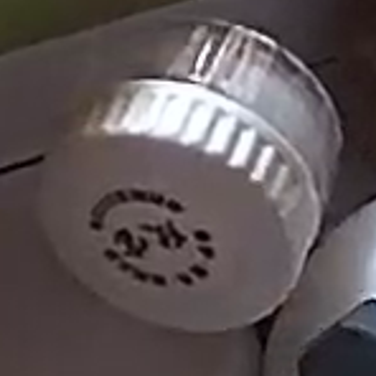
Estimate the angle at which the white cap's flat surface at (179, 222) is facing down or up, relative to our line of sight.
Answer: 45° down
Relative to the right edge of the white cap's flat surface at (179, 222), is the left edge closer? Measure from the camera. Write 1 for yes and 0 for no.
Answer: 0
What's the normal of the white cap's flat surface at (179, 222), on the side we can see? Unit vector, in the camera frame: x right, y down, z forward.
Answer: [-0.30, 0.66, -0.69]
